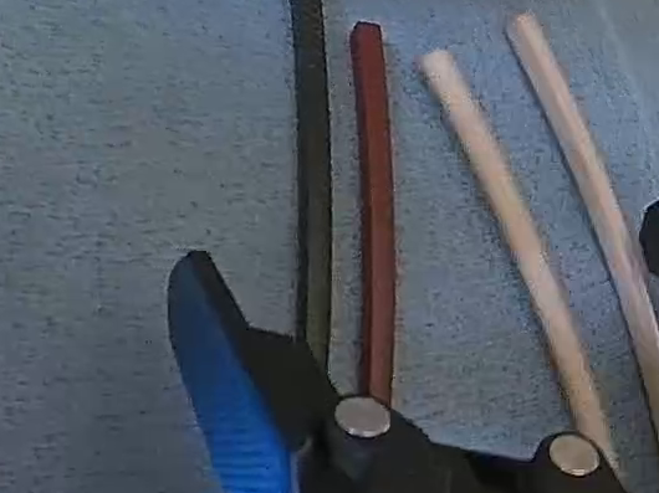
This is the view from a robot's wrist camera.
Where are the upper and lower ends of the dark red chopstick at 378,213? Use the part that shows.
363,22 and 375,404
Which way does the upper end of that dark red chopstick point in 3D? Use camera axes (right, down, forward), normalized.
x=-0.01, y=-0.94, z=0.34
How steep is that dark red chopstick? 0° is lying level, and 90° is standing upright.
0°
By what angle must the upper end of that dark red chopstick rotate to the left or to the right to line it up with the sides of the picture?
turn it 2° right
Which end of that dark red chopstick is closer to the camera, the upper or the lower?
lower
